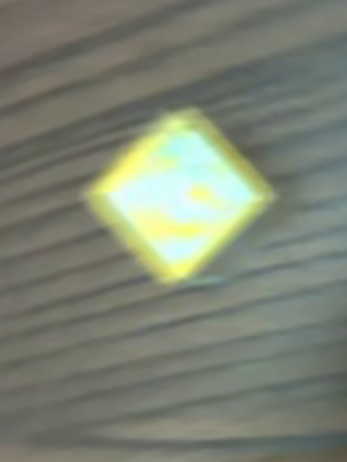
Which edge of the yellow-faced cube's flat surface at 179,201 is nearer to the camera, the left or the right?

the right edge

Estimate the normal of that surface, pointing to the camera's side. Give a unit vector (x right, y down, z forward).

(-0.37, -0.06, -0.93)

